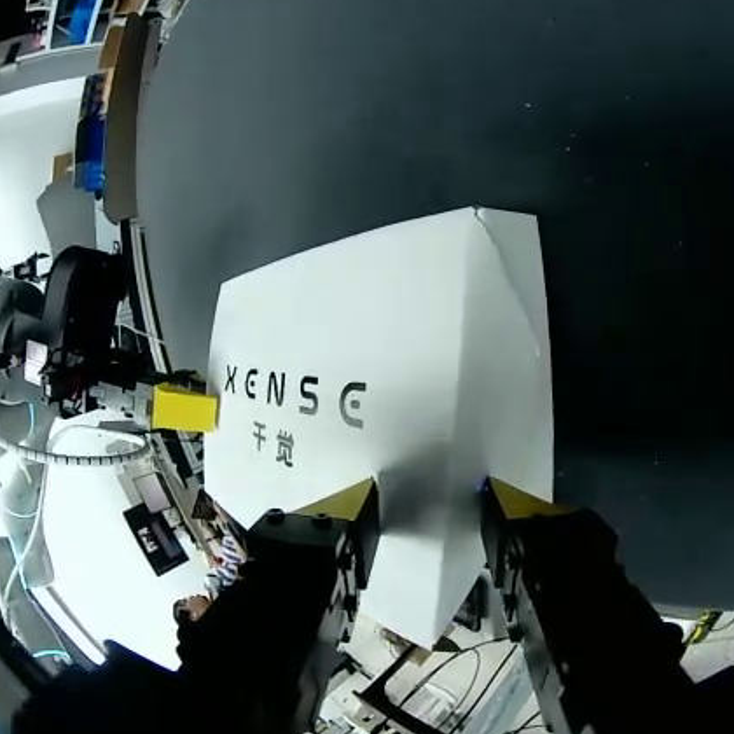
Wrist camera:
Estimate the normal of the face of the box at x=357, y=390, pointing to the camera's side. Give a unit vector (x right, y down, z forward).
x=-0.73, y=-0.06, z=-0.68
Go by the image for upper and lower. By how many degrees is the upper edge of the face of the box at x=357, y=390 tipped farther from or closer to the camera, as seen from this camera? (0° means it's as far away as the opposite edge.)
farther by 1°
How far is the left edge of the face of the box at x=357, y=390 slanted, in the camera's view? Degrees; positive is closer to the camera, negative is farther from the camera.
-48
